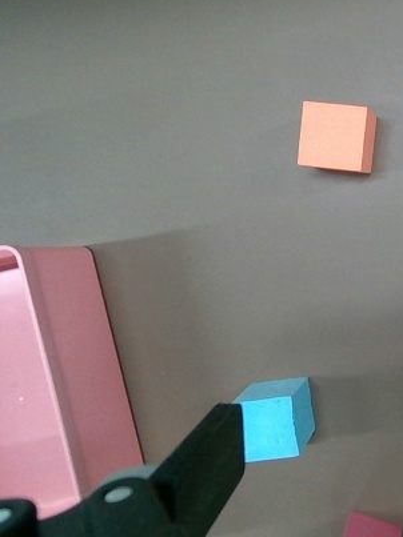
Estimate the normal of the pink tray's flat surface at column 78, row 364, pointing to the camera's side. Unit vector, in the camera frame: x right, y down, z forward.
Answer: x=0.90, y=-0.21, z=-0.38
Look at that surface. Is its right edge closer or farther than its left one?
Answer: Farther
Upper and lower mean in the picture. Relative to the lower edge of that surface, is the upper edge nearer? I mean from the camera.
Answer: No
